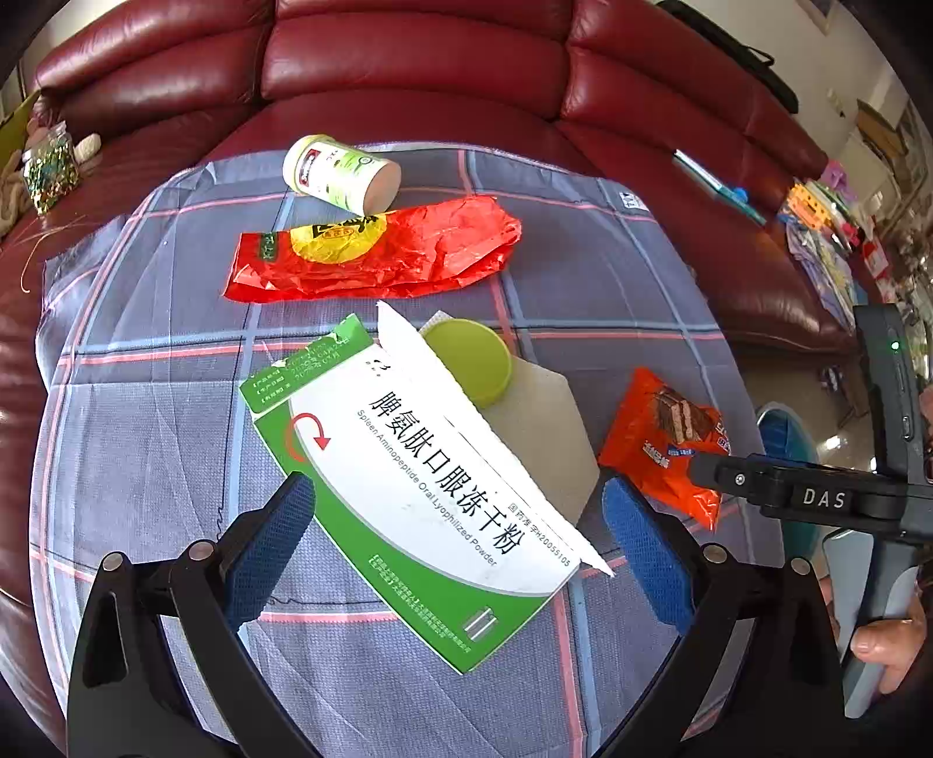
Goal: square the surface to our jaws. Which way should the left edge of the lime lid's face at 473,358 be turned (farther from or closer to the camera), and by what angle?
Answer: Turn it farther from the camera by 10 degrees
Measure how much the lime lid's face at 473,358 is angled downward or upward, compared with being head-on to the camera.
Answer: Upward by 30 degrees
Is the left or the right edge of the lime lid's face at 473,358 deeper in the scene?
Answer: The right edge
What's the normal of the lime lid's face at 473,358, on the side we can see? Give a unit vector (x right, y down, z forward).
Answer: [0.21, -0.44, -0.87]
